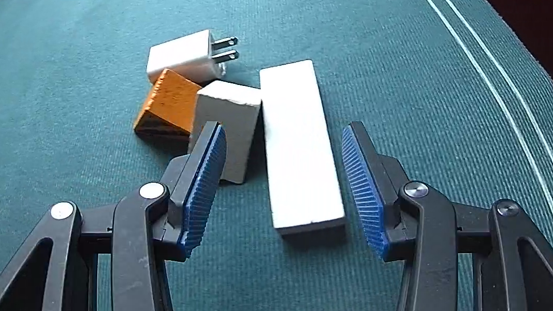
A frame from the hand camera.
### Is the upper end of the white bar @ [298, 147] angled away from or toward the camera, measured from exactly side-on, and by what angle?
30° away

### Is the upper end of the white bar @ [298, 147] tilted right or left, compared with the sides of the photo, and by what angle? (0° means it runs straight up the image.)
7° left

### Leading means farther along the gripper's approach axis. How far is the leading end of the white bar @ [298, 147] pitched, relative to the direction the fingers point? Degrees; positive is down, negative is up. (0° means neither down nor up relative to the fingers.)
-29

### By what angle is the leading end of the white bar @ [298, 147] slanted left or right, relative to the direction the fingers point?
6° left

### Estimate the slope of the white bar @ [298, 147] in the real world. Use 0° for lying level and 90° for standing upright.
0°

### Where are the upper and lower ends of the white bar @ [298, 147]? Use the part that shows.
[287, 63] and [308, 231]

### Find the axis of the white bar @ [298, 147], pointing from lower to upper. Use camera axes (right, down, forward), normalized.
(-0.07, -0.89, 0.45)

